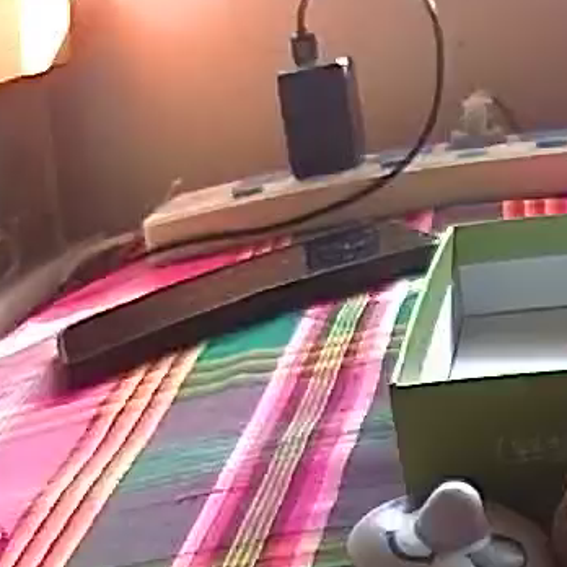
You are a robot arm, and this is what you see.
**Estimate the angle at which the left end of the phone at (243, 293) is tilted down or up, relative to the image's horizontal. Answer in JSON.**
{"direction": "down", "degrees": 19}

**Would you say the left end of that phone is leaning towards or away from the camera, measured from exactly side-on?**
Towards.

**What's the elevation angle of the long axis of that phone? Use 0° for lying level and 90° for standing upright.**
0°.

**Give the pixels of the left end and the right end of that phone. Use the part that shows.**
(59, 365) and (433, 236)

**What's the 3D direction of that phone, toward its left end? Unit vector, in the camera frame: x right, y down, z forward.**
x=-0.93, y=0.27, z=-0.24

